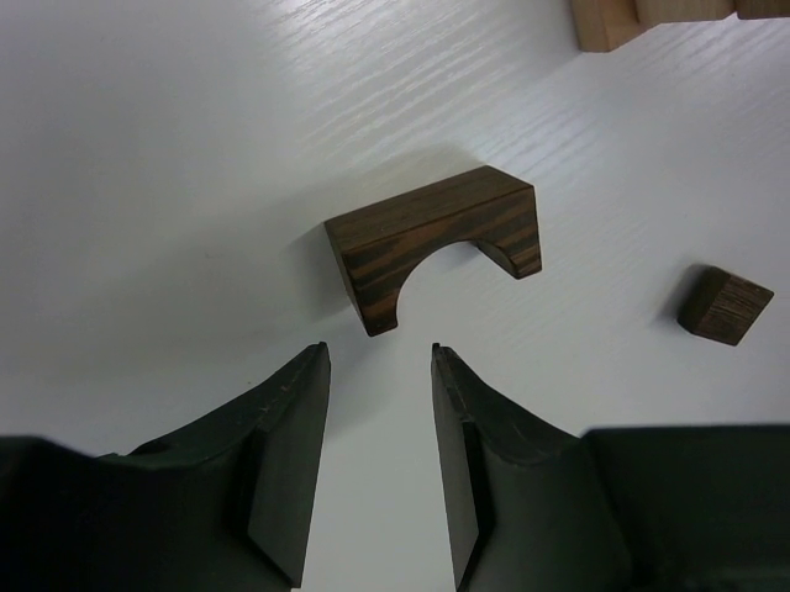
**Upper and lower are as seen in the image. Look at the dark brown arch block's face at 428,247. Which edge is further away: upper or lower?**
Lower

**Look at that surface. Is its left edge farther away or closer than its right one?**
Closer

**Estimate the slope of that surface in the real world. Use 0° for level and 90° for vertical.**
1°

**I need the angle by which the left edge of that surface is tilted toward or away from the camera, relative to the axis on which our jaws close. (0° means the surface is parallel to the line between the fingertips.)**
17° toward

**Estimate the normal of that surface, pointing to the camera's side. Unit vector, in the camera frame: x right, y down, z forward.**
x=0.29, y=0.45, z=-0.84

